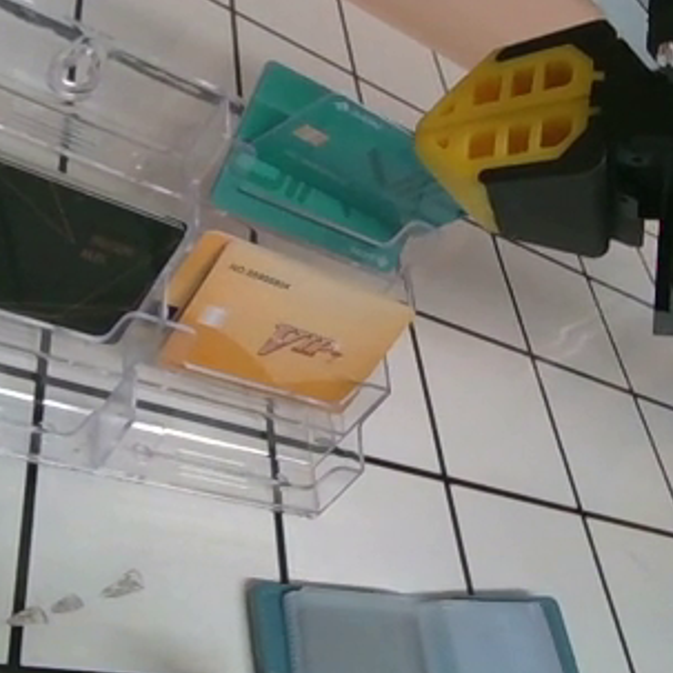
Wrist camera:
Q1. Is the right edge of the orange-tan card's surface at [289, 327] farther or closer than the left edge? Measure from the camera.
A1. farther

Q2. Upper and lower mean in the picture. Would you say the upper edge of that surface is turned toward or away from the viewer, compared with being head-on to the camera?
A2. toward

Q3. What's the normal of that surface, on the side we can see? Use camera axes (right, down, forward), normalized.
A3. (0.32, 0.60, -0.73)

